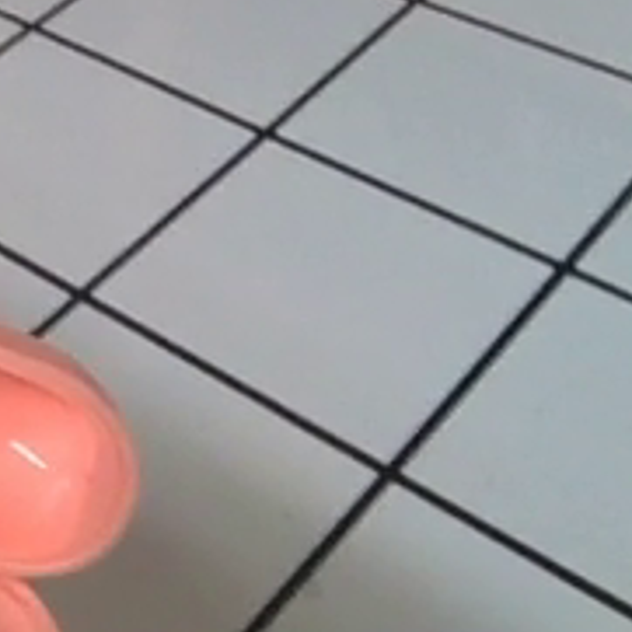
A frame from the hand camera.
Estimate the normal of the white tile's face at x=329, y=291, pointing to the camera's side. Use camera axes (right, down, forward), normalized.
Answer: x=0.15, y=-0.69, z=-0.71
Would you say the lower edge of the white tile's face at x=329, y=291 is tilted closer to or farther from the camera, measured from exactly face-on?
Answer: closer
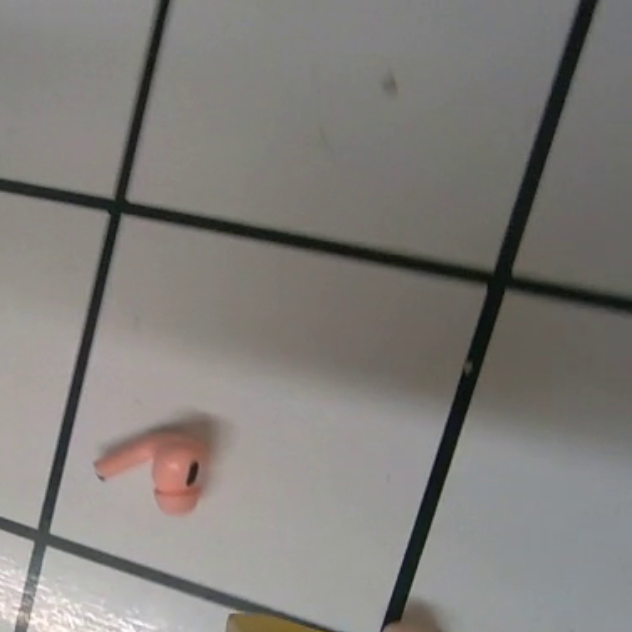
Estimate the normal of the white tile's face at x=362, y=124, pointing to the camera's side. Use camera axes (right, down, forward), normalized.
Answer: x=0.02, y=-0.06, z=-1.00
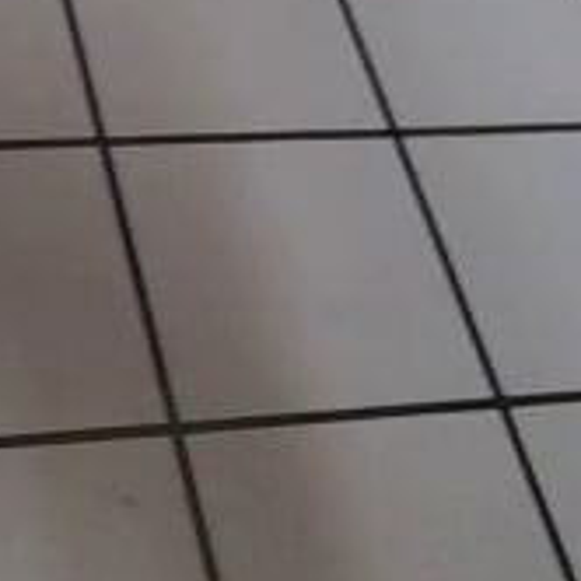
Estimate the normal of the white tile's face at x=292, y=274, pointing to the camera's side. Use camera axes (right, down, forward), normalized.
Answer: x=0.33, y=-0.54, z=-0.78
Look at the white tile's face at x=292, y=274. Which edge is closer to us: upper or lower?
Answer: lower
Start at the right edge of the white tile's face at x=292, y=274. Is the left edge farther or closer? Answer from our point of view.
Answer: closer
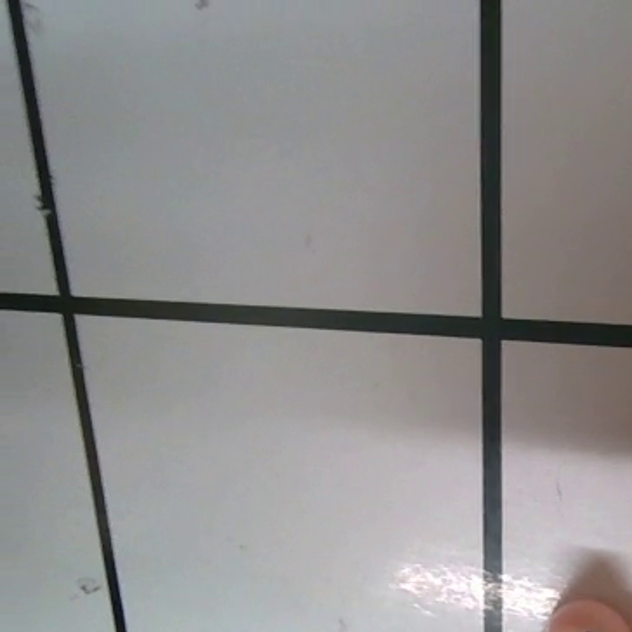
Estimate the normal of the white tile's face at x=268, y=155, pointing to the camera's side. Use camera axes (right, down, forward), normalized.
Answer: x=-0.56, y=0.12, z=-0.82
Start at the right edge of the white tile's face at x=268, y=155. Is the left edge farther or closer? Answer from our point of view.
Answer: farther
